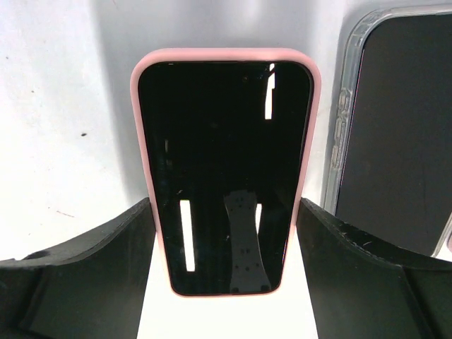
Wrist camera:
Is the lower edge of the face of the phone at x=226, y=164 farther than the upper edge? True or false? True.
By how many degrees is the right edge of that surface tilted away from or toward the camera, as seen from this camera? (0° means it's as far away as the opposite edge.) 3 degrees away.
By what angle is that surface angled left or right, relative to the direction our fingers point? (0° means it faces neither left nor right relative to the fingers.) 4 degrees right.
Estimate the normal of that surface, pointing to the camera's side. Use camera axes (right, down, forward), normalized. (0.05, 0.48, -0.88)
